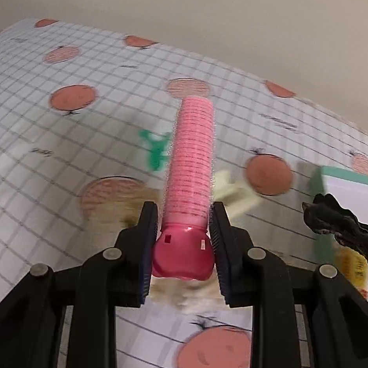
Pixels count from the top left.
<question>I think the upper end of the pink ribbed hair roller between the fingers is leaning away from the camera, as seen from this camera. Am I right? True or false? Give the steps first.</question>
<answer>Ends: upper <196, 96>; lower <180, 279>
Axis, lower to upper (right, down, forward): x=0.09, y=-0.90, z=0.43
Result: true</answer>
